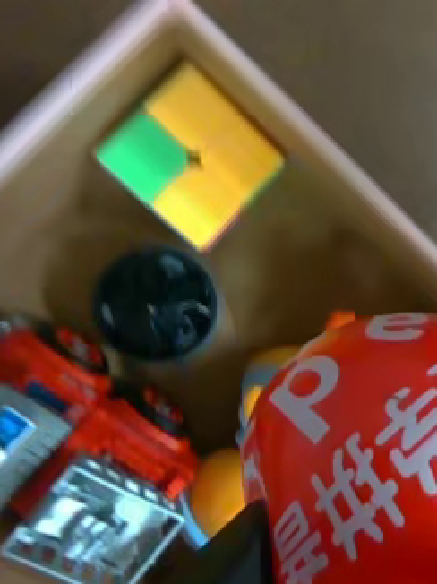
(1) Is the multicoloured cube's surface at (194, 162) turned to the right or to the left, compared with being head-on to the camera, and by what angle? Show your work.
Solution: Normal (right, down, forward): x=-0.02, y=0.12, z=-0.99
Result: left by 3°
